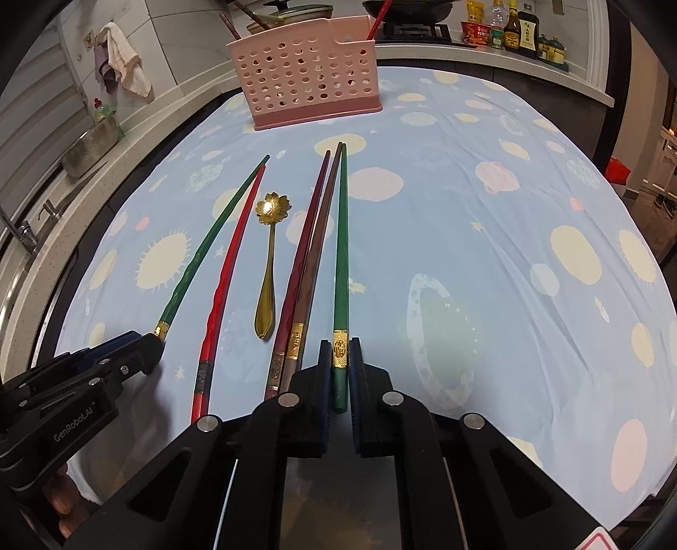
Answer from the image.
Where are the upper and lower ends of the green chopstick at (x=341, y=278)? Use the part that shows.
(x=344, y=143) and (x=339, y=413)

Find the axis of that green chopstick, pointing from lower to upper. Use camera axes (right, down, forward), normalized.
(0.02, -0.81, 0.59)

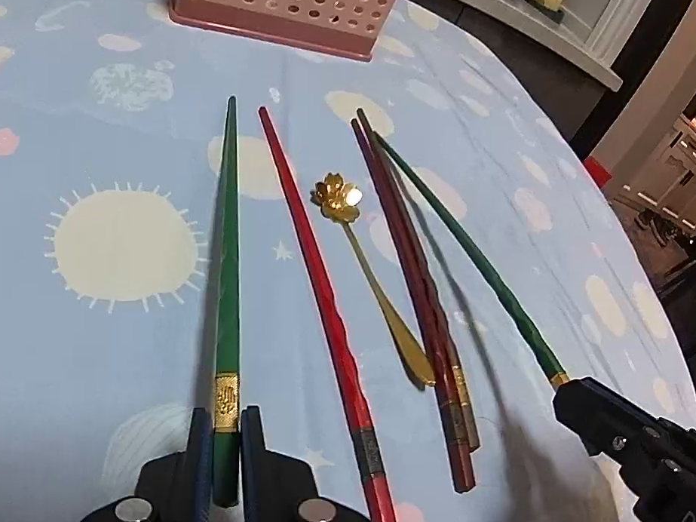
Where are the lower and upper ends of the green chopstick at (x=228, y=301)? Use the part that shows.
(x=226, y=506) and (x=229, y=96)

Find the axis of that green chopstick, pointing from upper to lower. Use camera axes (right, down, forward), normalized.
(0.18, 0.66, -0.73)

